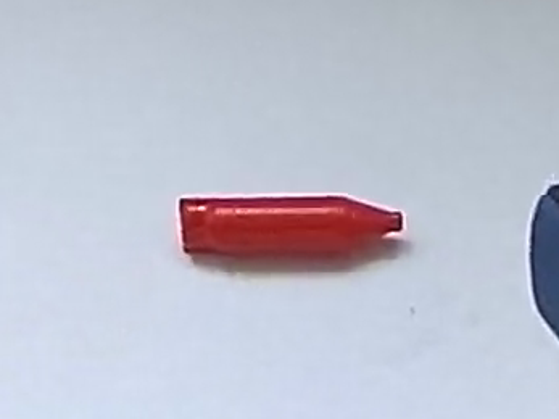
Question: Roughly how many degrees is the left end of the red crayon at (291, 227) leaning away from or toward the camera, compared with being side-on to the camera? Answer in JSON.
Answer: {"direction": "away", "degrees": 4}

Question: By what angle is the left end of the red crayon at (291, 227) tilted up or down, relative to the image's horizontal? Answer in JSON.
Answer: {"direction": "down", "degrees": 1}

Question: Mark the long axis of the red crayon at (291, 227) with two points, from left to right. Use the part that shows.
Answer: (179, 227) and (403, 225)

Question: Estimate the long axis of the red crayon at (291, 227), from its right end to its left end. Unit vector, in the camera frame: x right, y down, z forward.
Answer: [-1.00, 0.01, 0.08]

